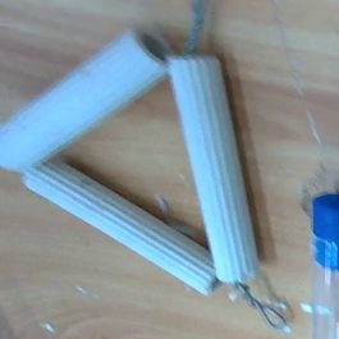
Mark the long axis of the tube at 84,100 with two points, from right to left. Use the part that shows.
157,37 and 3,167

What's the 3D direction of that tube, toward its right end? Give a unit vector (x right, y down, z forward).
x=0.56, y=-0.49, z=-0.67

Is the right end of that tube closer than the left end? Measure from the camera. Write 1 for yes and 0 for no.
1

